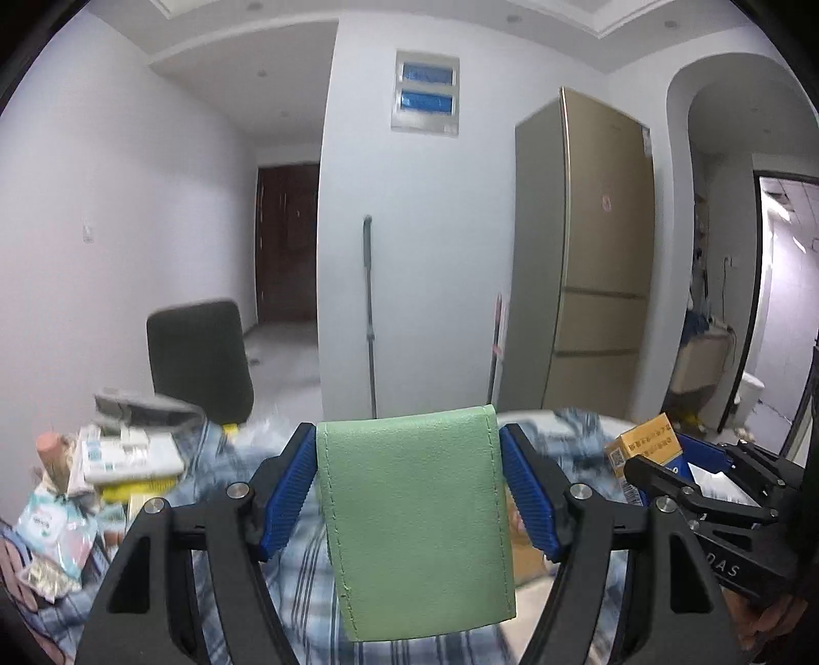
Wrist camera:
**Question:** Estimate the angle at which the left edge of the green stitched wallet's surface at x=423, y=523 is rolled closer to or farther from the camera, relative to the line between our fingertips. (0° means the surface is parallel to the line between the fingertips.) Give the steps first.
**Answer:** Normal (right, down, forward): [-0.01, -0.48, -0.88]
Line between the fingertips: [1.00, 0.01, 0.01]
Result: 1° farther

